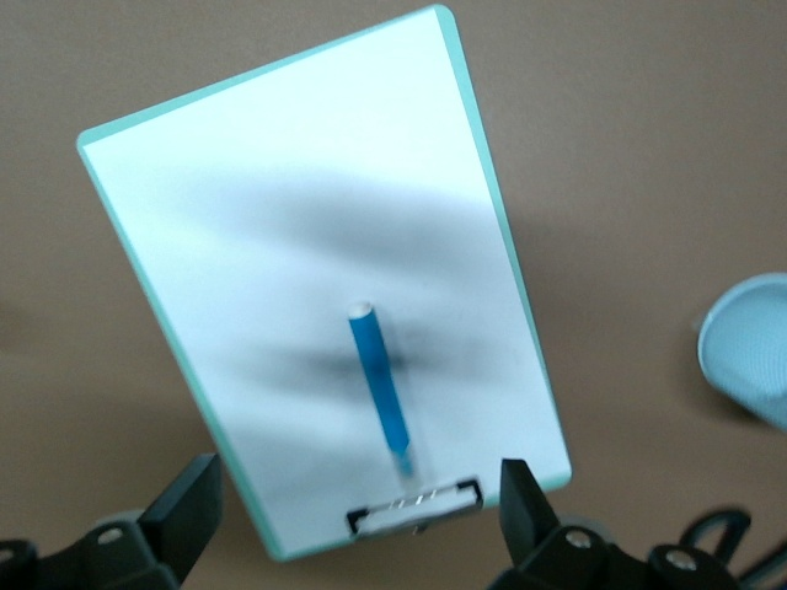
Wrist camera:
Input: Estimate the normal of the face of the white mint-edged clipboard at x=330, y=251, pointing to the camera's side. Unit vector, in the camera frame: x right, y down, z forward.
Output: (-0.01, 0.24, -0.97)
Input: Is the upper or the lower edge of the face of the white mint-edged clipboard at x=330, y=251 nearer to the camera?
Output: Upper.
